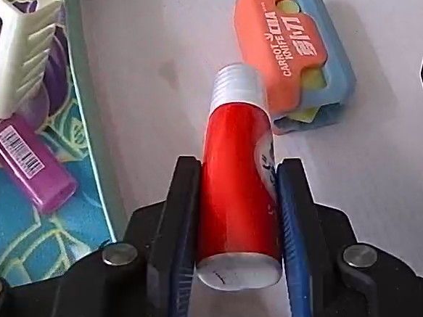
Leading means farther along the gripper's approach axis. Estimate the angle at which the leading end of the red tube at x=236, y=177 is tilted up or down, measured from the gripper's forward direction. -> 24 deg up.
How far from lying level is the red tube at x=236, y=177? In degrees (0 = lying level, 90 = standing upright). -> 15 deg.
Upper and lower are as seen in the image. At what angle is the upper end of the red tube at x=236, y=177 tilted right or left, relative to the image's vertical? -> 1 deg left.
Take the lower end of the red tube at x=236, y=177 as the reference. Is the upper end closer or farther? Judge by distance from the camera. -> Farther.
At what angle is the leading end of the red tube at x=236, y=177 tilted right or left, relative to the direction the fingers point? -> 0 deg.
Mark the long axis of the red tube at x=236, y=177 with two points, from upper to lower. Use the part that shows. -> x=235, y=62 and x=238, y=291
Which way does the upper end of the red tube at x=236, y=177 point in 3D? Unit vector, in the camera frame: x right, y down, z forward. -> (0.03, -0.80, 0.60)
